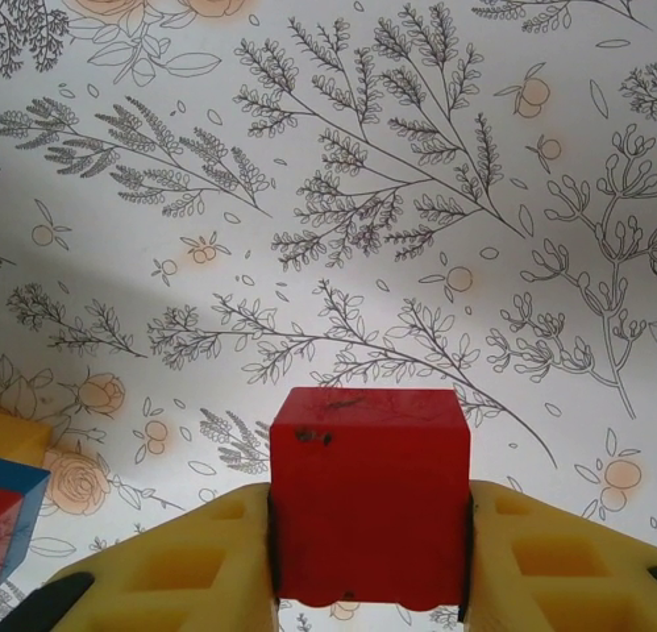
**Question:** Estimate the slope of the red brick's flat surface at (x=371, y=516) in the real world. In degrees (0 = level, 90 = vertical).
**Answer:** 3°

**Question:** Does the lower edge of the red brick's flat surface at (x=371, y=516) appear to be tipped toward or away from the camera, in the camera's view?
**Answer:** away

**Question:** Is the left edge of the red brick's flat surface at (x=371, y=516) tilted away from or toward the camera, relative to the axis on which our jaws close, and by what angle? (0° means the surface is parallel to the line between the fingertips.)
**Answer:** 3° away

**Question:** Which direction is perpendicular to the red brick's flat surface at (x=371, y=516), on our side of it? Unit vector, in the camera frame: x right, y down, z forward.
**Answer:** x=-0.11, y=0.15, z=-0.98

